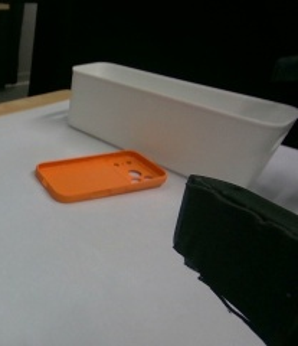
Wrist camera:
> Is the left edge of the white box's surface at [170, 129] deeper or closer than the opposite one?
Deeper
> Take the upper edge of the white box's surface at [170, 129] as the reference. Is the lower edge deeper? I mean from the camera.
Yes
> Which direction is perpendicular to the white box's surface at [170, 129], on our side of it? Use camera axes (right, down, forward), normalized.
[-0.47, 0.33, -0.82]
